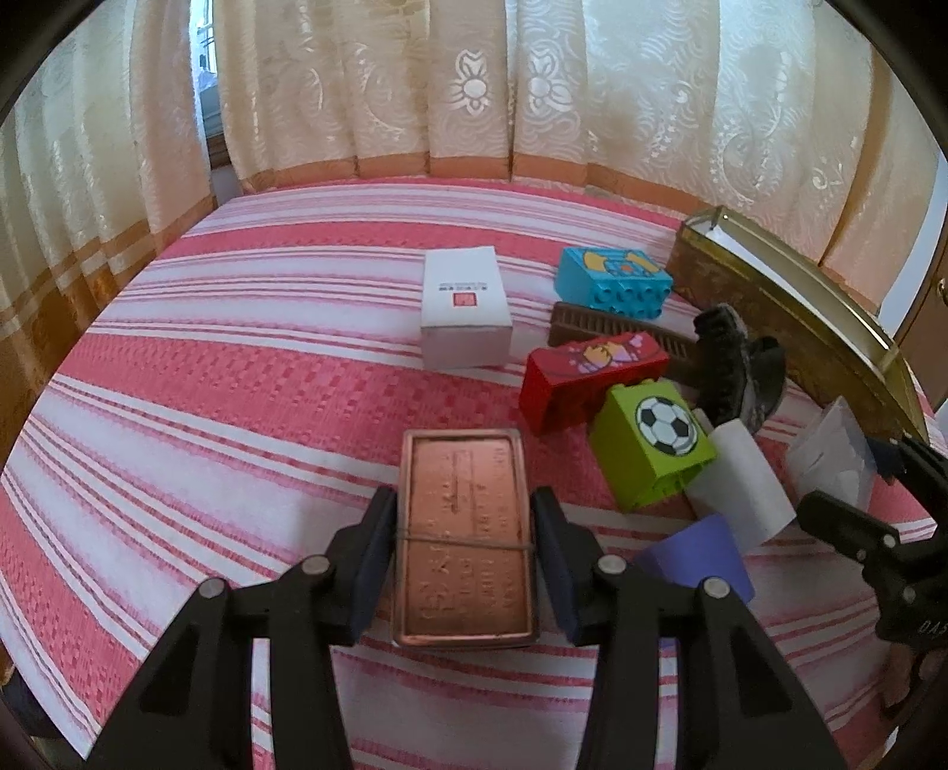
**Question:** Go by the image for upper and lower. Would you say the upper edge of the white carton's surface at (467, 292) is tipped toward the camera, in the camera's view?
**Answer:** No

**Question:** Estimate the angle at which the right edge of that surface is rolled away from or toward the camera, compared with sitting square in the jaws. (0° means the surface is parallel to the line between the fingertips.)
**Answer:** 1 degree toward the camera

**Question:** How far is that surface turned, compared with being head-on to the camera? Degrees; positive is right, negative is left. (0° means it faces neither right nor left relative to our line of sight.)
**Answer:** 1

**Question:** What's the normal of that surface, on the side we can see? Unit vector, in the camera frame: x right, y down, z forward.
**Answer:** (0.03, -0.65, -0.76)

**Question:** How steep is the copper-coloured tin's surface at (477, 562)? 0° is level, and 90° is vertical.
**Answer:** 2 degrees

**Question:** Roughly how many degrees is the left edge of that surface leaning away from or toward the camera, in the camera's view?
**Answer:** 2 degrees toward the camera

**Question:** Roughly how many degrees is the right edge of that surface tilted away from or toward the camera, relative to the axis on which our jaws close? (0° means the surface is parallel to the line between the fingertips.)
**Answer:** 1 degree toward the camera

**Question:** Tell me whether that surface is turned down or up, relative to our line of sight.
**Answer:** Up

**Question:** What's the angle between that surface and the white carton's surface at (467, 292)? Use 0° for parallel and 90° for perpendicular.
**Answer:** 1 degree

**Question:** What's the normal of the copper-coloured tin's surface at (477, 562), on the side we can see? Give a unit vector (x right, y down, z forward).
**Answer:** (0.03, -0.64, -0.77)

